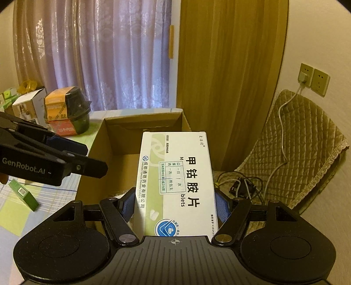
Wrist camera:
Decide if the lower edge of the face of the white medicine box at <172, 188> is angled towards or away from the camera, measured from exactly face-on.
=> Towards the camera.
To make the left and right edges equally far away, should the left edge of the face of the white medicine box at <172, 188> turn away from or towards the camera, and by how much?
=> Turn it 1 degree towards the camera.
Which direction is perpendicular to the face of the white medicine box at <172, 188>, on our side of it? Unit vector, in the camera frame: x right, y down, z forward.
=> [0.00, -0.63, -0.77]
